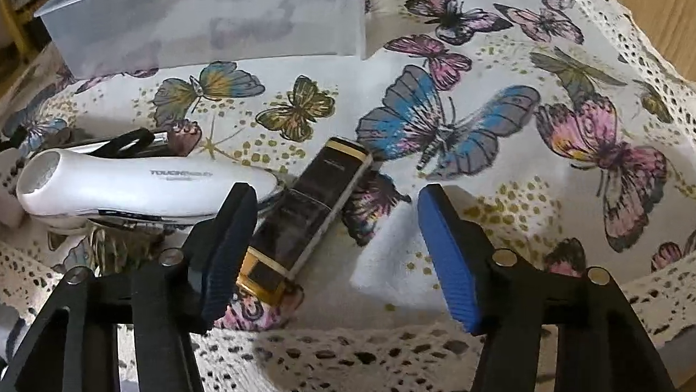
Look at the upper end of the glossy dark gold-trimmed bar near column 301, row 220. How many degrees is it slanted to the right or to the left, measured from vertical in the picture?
Right by 34 degrees.

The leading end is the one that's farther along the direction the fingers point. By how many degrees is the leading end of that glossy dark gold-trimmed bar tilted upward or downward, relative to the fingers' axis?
Up by 29 degrees.

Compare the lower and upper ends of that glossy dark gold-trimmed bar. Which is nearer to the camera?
Lower.

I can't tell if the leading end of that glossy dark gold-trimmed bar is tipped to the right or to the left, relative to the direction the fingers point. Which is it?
Right.

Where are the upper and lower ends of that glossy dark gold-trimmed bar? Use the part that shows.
column 354, row 141 and column 246, row 298

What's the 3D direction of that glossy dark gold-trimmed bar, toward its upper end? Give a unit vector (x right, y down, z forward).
x=0.45, y=-0.75, z=0.48

